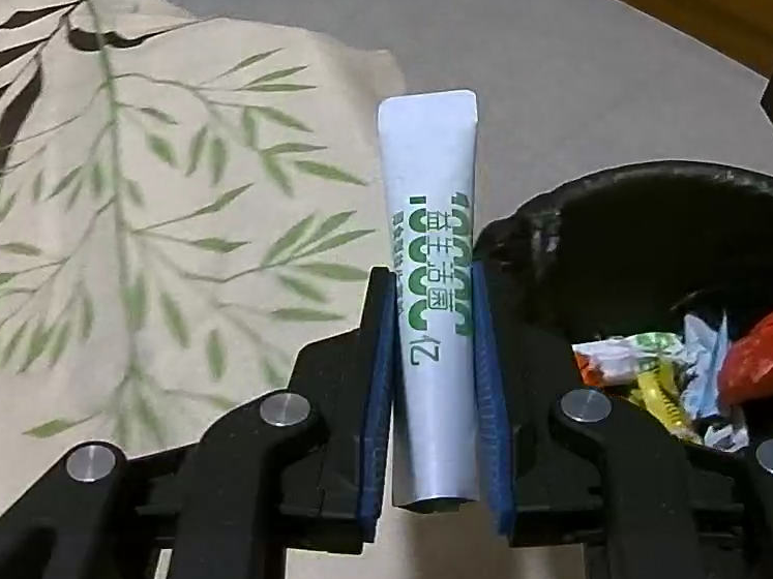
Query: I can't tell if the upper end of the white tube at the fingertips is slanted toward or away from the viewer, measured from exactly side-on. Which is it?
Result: away from the viewer
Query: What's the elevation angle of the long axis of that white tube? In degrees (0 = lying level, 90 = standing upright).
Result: 11°
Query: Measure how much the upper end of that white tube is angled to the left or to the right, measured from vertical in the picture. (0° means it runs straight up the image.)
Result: to the left by 2°
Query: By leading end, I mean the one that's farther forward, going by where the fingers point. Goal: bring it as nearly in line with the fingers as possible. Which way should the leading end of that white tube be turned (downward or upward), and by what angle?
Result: turn it downward by 39°
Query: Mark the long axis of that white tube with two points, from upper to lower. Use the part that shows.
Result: <425, 91> and <440, 510>
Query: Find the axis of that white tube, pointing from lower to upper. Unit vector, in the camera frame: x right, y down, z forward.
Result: (0.00, -0.93, 0.36)
